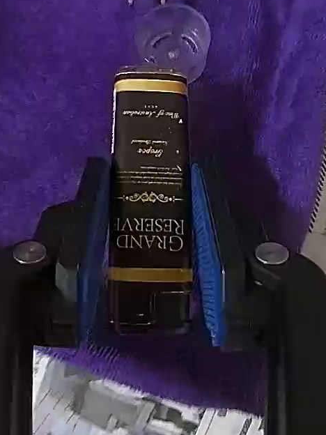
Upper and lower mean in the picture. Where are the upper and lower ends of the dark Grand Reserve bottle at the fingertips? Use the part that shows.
(147,65) and (155,334)

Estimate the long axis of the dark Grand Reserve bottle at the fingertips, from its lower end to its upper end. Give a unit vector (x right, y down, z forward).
[-0.03, -1.00, 0.07]

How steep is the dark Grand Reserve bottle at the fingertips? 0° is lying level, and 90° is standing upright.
0°.

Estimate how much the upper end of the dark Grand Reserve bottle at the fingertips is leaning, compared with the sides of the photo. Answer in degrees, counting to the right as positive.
-2

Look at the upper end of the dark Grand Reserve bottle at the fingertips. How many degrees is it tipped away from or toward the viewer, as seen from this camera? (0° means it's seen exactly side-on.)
7° away.

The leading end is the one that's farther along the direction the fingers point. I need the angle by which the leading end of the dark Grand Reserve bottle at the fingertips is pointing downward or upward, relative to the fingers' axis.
50° up.

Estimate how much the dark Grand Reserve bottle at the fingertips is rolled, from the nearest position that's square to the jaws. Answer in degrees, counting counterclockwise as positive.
2

